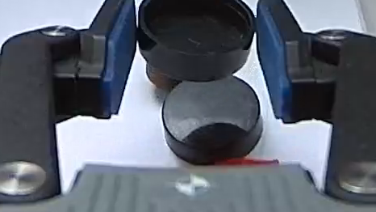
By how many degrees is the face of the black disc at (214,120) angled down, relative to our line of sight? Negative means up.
-33
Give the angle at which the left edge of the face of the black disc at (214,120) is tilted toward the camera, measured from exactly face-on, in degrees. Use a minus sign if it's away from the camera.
-7
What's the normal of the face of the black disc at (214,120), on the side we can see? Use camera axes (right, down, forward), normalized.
x=-0.13, y=-0.57, z=-0.81
